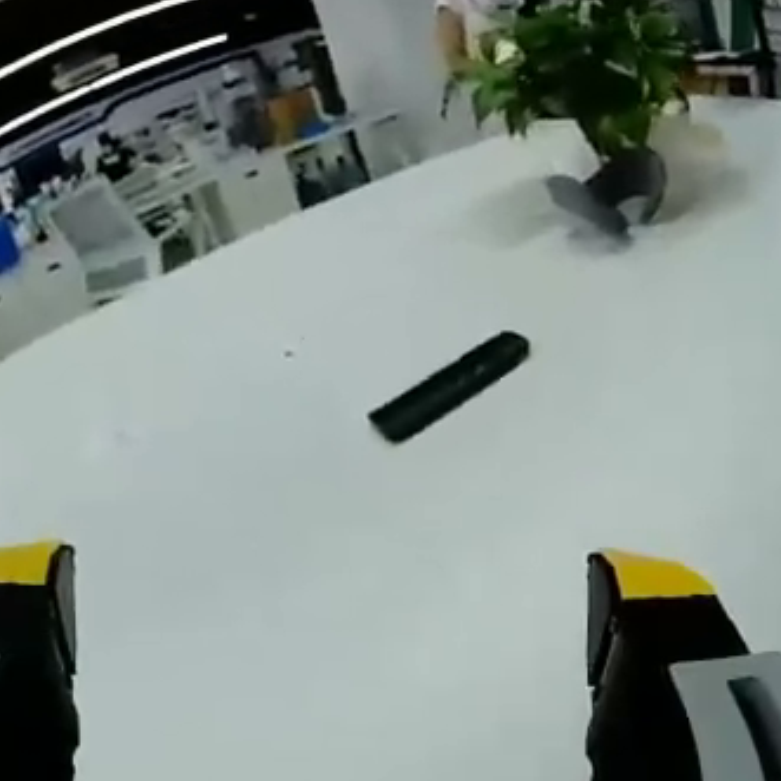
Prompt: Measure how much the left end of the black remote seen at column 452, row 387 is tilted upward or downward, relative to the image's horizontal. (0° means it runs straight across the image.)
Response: Downward by 32°

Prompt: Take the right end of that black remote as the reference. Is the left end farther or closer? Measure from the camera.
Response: Closer

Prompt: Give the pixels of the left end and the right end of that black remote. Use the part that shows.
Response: column 378, row 433 and column 526, row 338

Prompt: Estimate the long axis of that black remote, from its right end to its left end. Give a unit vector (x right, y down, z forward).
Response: [-0.83, 0.49, -0.27]

